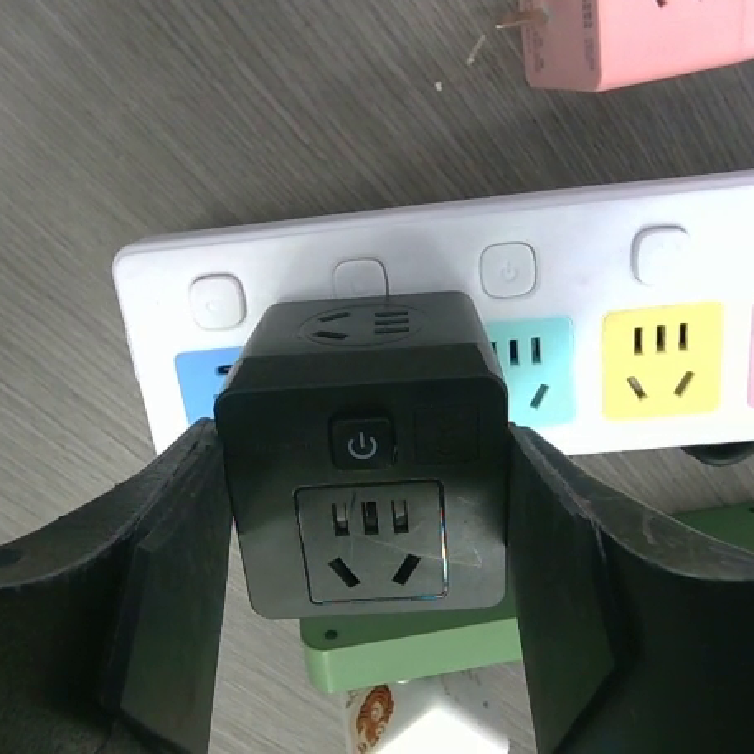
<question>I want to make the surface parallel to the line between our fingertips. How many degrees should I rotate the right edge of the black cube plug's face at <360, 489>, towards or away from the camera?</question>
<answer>0 degrees</answer>
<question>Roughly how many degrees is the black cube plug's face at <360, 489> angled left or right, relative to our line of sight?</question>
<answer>Left by 1 degree</answer>
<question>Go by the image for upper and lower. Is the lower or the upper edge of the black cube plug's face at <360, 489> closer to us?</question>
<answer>The upper edge</answer>
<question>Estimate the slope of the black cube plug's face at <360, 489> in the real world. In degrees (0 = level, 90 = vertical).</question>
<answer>12 degrees</answer>
